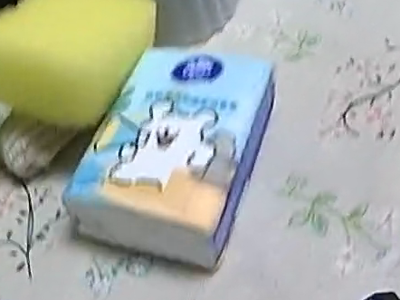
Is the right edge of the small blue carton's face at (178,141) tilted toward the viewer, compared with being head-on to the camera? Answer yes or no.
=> yes
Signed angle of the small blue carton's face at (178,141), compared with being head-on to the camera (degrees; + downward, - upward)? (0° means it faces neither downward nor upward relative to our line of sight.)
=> -41
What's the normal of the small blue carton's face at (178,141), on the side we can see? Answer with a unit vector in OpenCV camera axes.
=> (-0.14, -0.63, -0.76)
